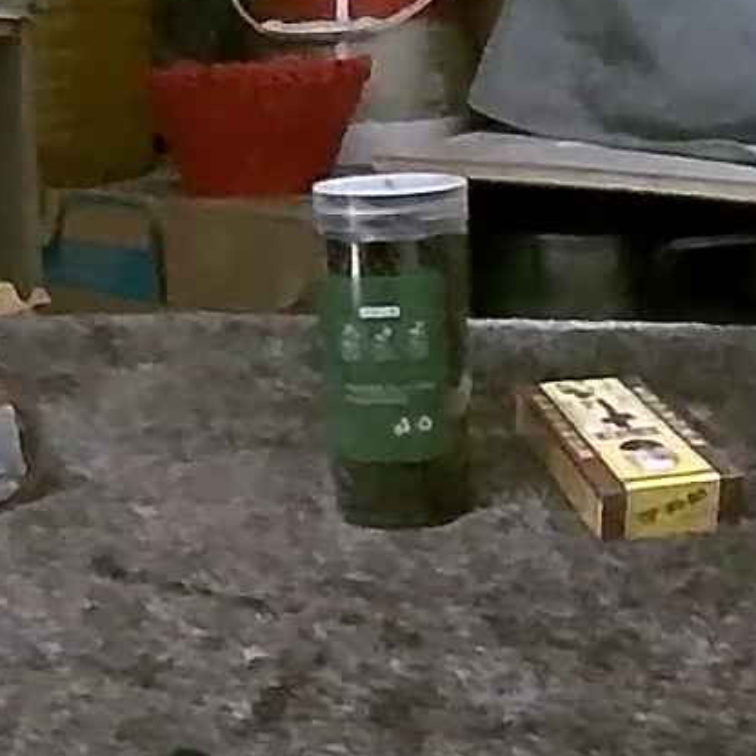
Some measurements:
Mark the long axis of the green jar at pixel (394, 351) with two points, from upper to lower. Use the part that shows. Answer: (396, 173) and (397, 529)
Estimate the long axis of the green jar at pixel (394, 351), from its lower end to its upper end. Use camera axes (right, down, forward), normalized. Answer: x=-0.01, y=-0.97, z=-0.26
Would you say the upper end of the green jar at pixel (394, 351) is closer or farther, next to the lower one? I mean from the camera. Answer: closer
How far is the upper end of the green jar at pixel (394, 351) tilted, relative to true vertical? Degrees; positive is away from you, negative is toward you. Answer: 3
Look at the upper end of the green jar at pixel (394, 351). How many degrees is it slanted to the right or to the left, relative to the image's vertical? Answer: 0 degrees
